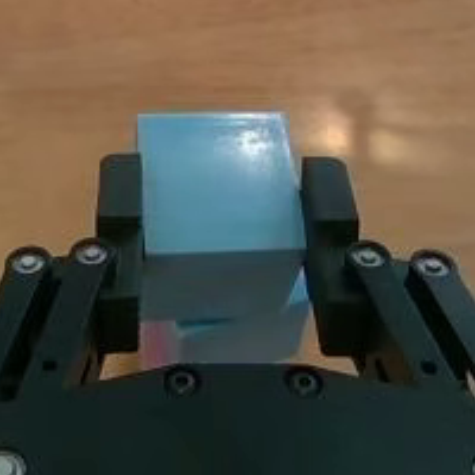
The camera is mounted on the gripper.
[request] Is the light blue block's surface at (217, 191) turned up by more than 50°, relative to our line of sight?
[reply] nope
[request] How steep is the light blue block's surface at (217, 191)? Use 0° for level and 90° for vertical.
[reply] 8°
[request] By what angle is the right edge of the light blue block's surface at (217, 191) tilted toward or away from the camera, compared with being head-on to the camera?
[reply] away by 4°
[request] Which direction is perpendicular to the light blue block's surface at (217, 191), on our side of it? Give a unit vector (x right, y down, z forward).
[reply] [0.08, -0.56, -0.83]
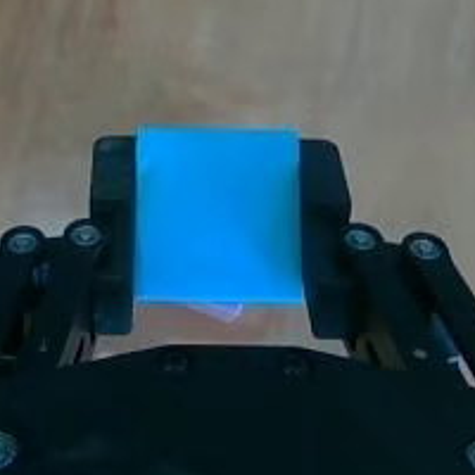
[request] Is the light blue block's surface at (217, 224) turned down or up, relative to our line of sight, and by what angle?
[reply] up by 13°
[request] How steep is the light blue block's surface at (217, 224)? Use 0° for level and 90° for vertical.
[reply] 5°
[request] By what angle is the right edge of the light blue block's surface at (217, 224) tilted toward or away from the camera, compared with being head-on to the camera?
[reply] away by 1°
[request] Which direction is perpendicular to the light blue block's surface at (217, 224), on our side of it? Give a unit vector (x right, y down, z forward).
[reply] [0.04, -0.21, -0.98]
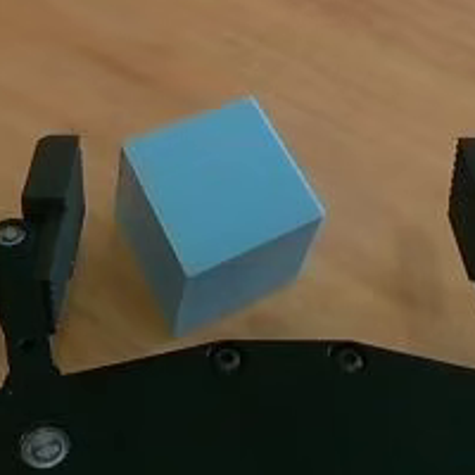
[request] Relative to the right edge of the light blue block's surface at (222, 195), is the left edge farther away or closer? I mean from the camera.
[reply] closer
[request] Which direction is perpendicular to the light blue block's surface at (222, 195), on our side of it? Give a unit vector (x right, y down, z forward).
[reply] [0.14, -0.42, -0.90]
